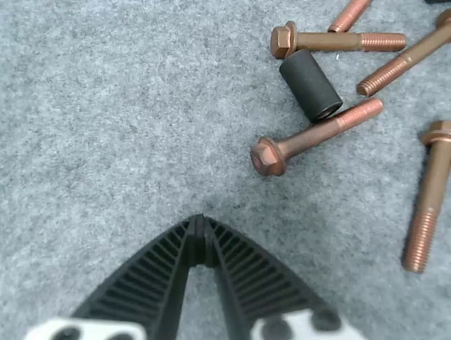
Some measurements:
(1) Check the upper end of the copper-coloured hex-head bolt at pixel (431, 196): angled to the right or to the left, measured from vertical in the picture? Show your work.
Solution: Ends: upper (447, 120); lower (414, 271)
Result: right
